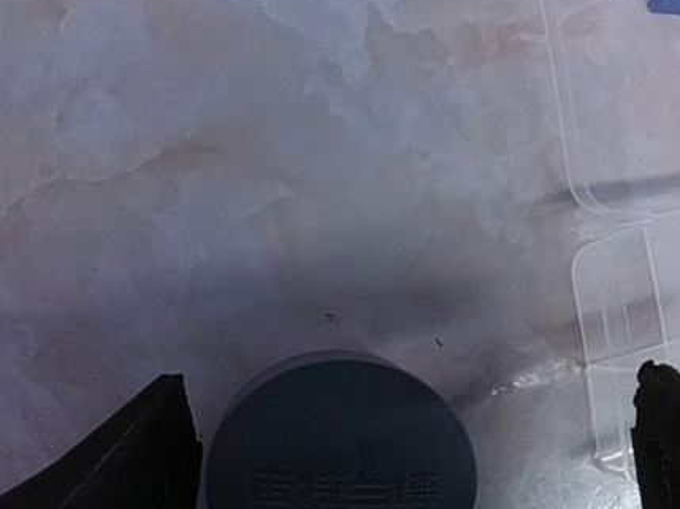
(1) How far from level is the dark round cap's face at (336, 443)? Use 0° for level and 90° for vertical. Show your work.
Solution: Normal (right, down, forward): [0.09, -0.20, -0.98]
Up: [0.11, -0.12, -0.99]
Result: 4°
